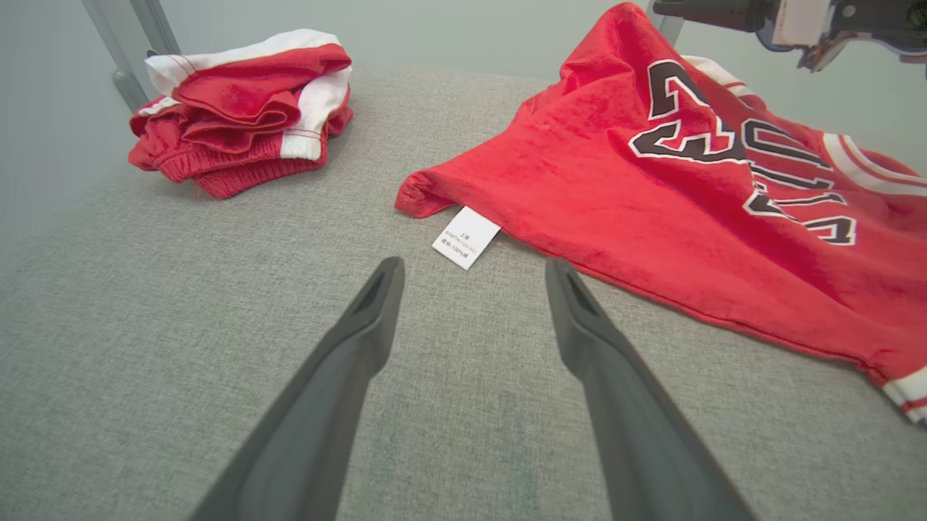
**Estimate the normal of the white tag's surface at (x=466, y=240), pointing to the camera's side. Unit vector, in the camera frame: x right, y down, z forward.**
[-0.09, -0.43, -0.90]

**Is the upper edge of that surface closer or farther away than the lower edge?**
Farther away.

